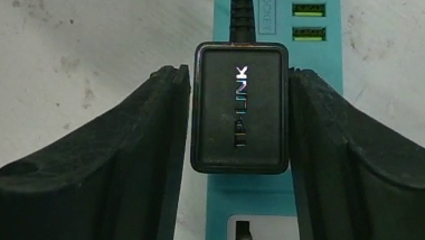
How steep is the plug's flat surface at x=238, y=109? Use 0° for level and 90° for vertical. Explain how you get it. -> Normal (right, down, forward): (-0.08, -0.06, -1.00)
Up: (-0.09, -0.07, -0.99)
Result: 1°
